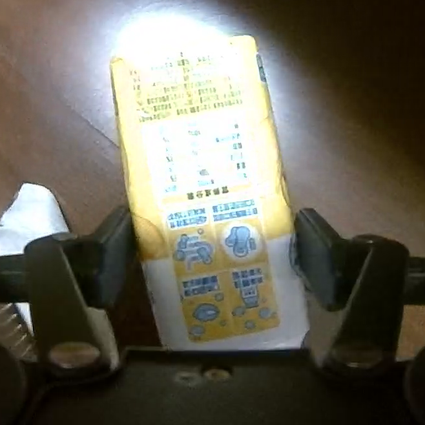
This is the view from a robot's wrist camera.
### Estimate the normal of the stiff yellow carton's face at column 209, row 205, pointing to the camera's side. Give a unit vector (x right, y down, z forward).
(0.05, 0.09, -0.99)

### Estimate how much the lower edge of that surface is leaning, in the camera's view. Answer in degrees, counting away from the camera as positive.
4

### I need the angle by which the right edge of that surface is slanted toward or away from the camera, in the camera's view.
3° away from the camera.

